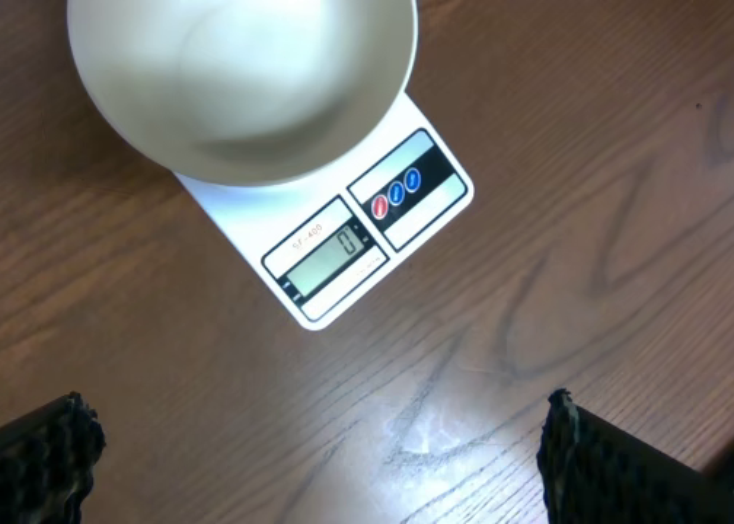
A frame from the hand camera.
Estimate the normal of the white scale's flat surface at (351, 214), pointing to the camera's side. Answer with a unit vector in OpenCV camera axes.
x=0.24, y=0.03, z=-0.97
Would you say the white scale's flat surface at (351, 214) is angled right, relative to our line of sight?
yep
